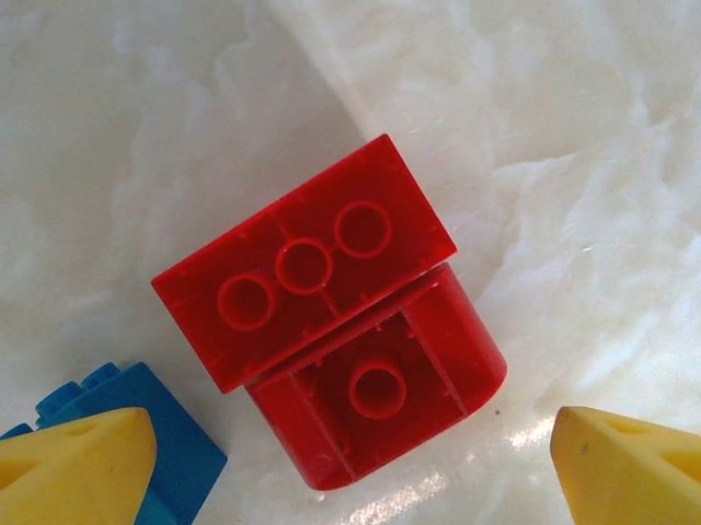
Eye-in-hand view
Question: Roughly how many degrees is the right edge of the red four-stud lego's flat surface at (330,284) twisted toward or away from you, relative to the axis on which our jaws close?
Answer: 1° toward me

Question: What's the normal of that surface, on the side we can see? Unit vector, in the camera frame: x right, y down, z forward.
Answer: (-0.02, 0.07, -1.00)

